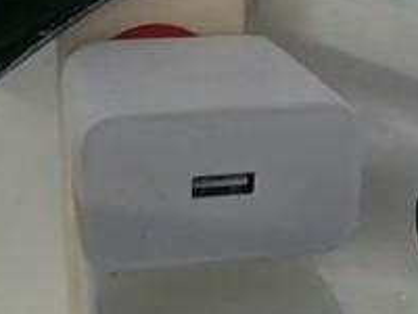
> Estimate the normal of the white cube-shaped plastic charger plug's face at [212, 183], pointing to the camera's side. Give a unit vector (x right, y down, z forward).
x=0.17, y=0.32, z=-0.93
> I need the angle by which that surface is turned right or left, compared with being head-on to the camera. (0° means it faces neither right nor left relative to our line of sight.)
Right by 11°.
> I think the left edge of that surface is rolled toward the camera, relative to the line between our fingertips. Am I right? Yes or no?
Yes.
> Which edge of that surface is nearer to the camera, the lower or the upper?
Upper.
